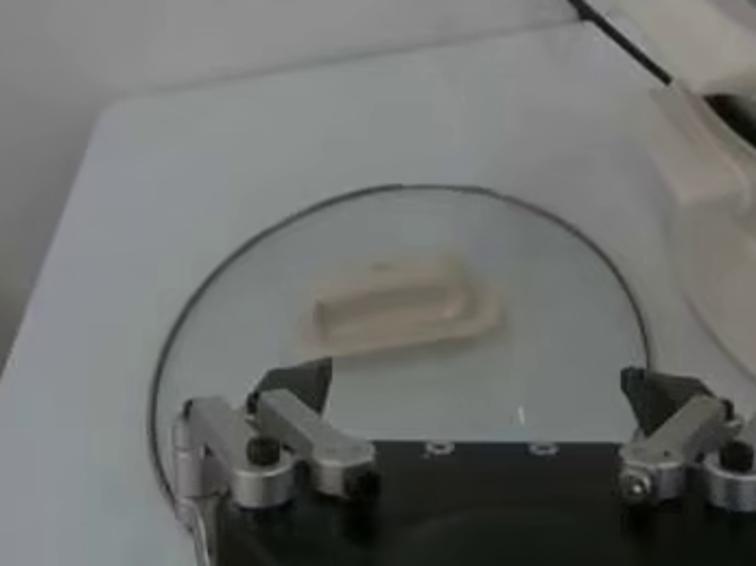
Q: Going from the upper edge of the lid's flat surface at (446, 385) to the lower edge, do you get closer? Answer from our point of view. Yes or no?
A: yes
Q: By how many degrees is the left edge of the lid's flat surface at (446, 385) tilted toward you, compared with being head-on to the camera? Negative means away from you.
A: -4
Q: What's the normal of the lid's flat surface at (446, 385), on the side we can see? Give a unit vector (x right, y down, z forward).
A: x=-0.13, y=-0.65, z=-0.75
